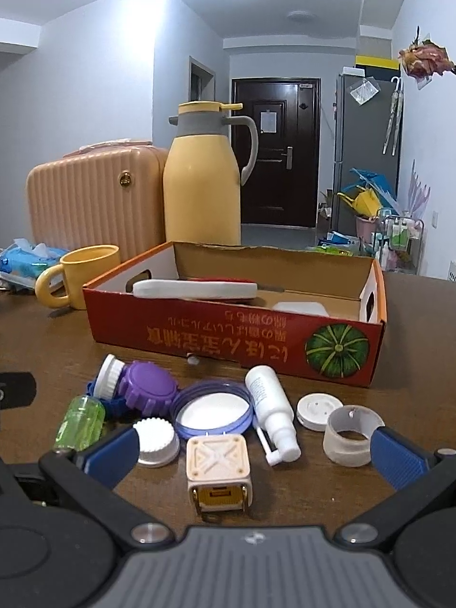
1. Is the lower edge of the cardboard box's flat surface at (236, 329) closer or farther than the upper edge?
Farther
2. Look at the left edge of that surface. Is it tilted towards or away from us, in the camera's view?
Away
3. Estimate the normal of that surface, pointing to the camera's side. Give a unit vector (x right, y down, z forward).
x=-0.33, y=0.43, z=-0.84
